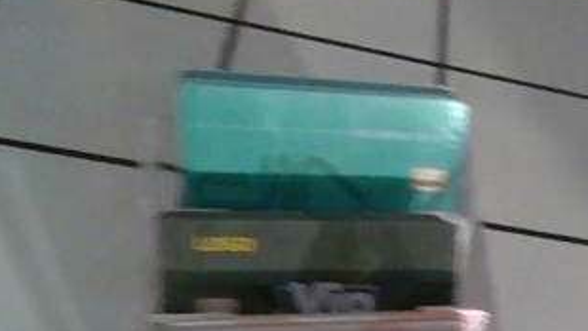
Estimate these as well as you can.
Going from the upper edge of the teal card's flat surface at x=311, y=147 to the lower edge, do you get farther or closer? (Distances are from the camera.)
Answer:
Farther.
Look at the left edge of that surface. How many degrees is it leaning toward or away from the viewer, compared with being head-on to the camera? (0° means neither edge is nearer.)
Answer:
7 degrees toward.
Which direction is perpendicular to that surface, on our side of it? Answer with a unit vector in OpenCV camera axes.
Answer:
[0.10, 0.27, -0.96]
